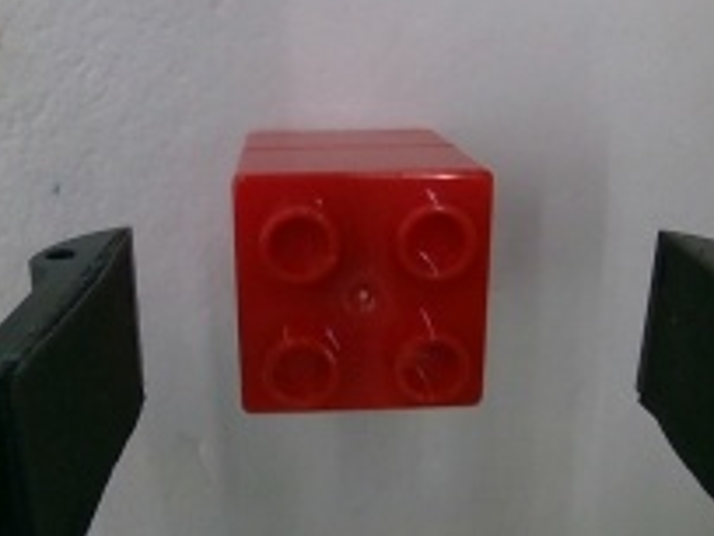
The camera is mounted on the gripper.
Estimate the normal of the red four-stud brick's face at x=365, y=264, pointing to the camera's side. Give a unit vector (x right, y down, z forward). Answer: (0.09, 0.27, -0.96)
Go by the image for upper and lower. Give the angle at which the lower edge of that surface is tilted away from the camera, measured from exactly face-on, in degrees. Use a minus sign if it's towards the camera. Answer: 16
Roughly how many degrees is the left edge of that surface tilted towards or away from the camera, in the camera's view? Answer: 6 degrees towards the camera.
